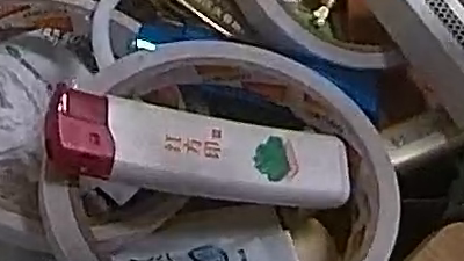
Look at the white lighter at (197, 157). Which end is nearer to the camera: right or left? left
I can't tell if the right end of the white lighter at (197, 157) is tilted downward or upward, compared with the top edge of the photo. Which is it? down
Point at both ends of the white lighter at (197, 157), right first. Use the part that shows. (353, 177) and (44, 122)
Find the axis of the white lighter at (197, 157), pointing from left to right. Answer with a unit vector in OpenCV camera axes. (0.89, 0.18, 0.42)
